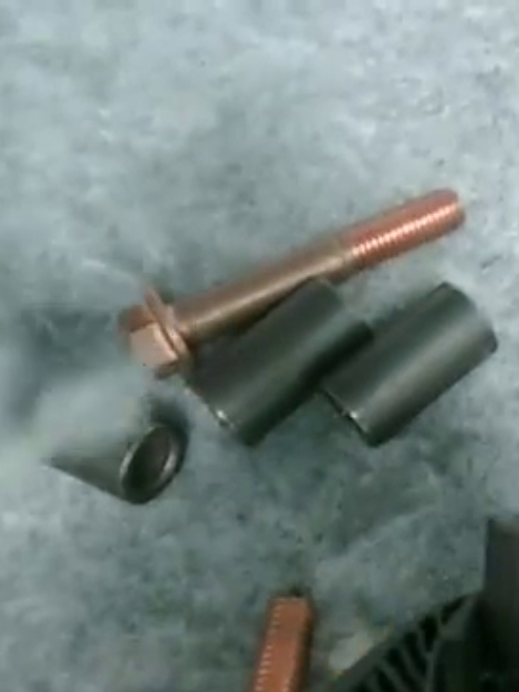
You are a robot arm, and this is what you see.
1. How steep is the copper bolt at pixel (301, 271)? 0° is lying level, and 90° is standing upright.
5°.
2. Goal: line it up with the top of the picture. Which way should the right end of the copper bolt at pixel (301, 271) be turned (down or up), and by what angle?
Turn it 24° down.
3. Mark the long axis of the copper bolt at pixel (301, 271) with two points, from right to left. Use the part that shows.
(458, 200) and (130, 348)
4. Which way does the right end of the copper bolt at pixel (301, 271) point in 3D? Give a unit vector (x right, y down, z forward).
[0.88, -0.46, 0.06]
